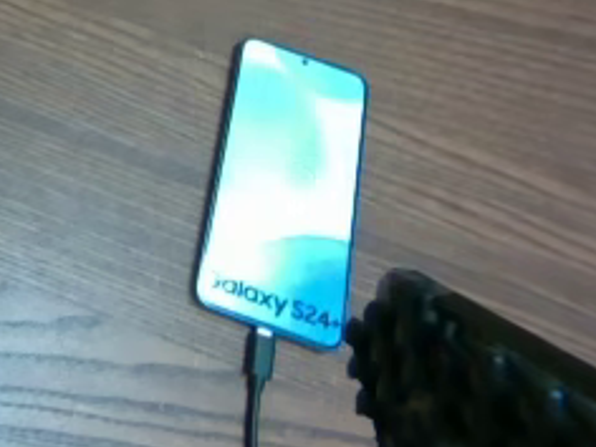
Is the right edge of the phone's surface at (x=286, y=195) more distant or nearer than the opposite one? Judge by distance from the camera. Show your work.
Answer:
Normal (right, down, forward): (0.46, -0.23, -0.86)
Result: more distant
